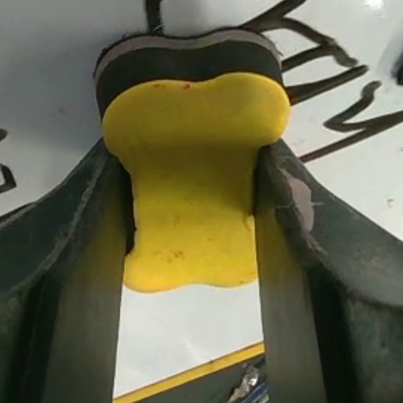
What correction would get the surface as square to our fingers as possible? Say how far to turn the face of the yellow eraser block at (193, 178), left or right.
Turn it left by 5°

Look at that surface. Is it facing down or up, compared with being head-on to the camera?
Down

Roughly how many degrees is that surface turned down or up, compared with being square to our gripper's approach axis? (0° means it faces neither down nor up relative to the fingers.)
Up by 22°

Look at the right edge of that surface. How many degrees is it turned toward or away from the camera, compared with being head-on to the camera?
Away from the camera by 6°

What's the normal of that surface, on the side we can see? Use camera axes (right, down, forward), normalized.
[0.09, 0.64, -0.76]

